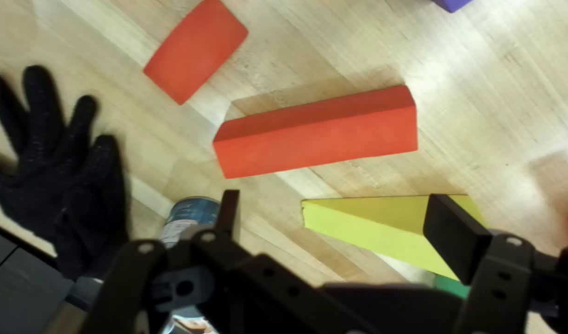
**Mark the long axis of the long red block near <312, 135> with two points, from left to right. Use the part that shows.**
<215, 154> and <416, 114>

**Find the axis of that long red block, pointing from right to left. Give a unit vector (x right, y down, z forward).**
x=-0.96, y=0.17, z=0.21

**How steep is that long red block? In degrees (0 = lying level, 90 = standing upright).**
1 deg.

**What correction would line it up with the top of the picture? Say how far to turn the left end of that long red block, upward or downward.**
Turn it upward by 11 deg.

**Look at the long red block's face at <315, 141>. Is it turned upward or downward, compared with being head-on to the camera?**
Downward.

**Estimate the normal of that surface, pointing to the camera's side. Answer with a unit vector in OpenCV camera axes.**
x=-0.10, y=0.57, z=-0.82

